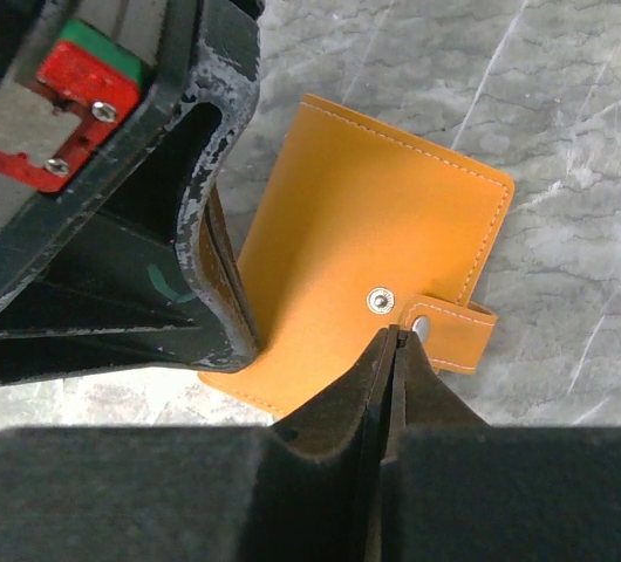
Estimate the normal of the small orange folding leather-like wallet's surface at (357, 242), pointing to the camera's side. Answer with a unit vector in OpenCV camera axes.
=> x=-0.29, y=0.14, z=-0.95
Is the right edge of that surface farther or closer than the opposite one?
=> closer
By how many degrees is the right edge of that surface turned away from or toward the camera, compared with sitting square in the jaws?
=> toward by 5°
